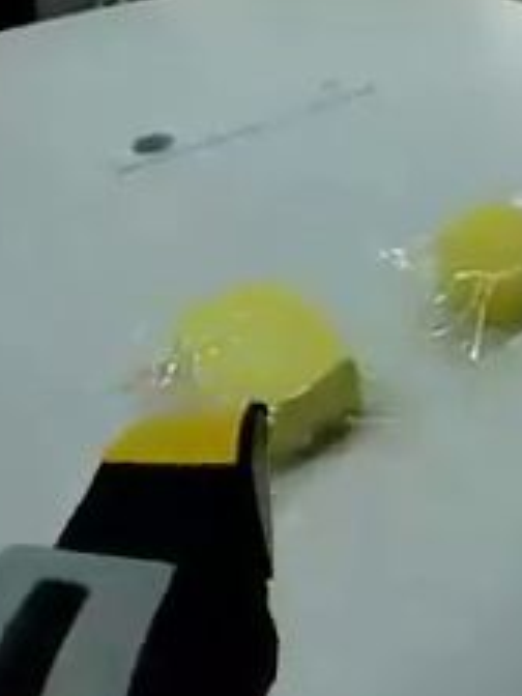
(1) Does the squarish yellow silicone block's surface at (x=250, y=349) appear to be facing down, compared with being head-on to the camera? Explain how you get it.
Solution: Normal (right, down, forward): [-0.13, -0.71, -0.69]
Result: no
